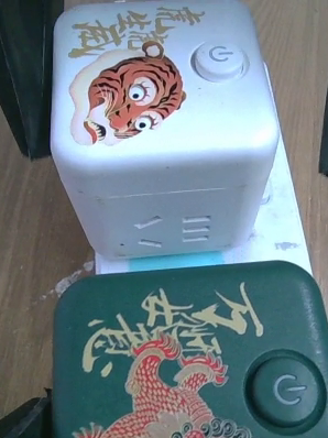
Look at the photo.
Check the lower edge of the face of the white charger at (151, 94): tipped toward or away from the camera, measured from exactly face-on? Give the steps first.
Normal (right, down, forward): [-0.04, -0.47, -0.88]
Result: toward
